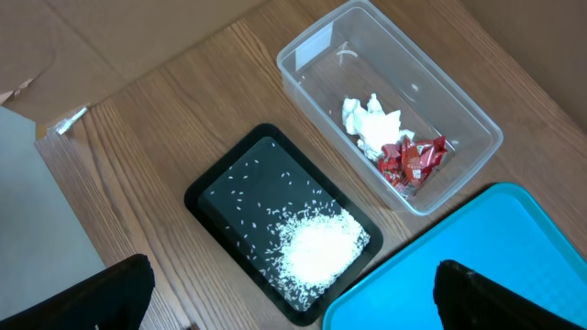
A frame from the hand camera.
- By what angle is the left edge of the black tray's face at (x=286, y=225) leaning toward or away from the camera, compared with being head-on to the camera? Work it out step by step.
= Normal (right, down, forward): (0.02, -0.22, -0.98)
Result: 0°
